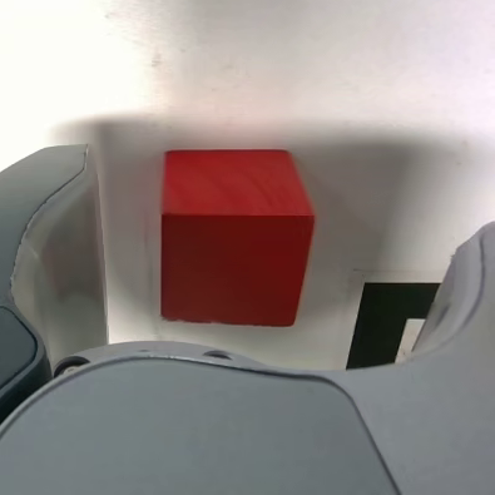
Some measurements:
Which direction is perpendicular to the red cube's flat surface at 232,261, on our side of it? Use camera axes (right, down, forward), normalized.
x=0.15, y=0.54, z=-0.83

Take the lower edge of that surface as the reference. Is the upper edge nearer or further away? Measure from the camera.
Nearer

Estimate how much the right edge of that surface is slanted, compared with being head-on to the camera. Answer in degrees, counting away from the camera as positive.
8

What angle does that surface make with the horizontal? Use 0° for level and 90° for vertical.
5 degrees

